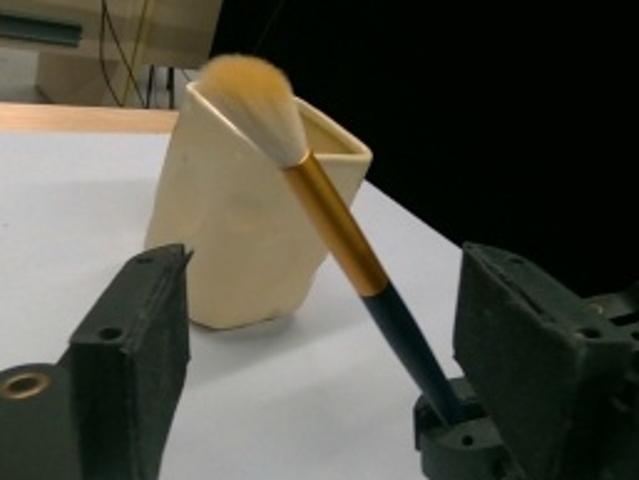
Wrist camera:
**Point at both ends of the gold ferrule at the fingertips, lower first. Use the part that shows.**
(377, 292) and (295, 160)

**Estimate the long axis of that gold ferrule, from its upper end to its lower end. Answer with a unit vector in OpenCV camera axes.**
(0.45, 0.69, 0.57)

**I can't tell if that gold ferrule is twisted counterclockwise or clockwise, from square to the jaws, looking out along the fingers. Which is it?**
CCW

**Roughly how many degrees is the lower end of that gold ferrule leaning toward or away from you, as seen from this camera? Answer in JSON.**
{"direction": "away", "degrees": 35}

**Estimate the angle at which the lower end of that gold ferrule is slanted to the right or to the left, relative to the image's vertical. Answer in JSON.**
{"direction": "right", "degrees": 32}

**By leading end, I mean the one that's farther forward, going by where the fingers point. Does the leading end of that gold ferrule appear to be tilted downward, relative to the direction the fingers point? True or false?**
True

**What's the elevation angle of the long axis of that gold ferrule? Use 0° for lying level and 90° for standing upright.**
40°

